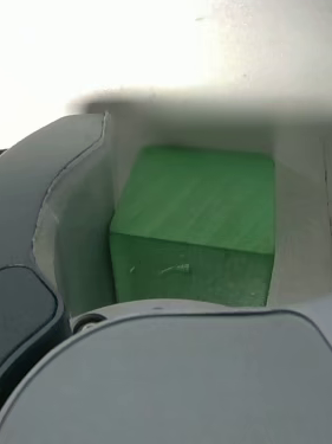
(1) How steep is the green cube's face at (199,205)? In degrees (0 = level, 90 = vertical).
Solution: 88°.
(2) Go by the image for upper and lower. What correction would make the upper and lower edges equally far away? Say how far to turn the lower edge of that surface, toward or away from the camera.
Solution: Turn it away from the camera by 46°.
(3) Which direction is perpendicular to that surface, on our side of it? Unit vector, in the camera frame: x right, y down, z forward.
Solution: (-0.01, -0.69, -0.72)
